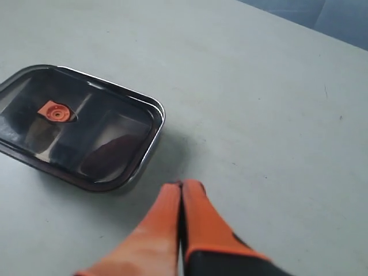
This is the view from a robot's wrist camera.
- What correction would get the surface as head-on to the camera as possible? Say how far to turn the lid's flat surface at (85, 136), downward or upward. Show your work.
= Normal (right, down, forward): x=0.07, y=-0.44, z=-0.90
Result: Turn it downward by 27 deg.
